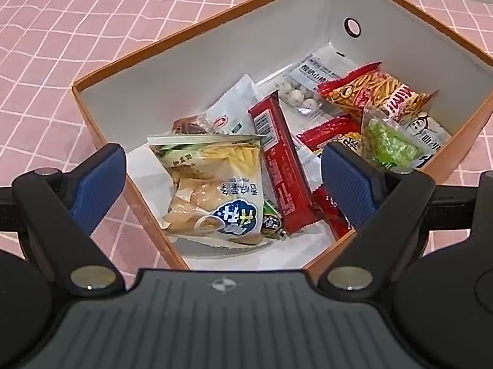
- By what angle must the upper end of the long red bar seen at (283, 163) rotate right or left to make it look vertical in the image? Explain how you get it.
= Ends: upper (263, 96); lower (301, 229)
Result: turn it right by 16°
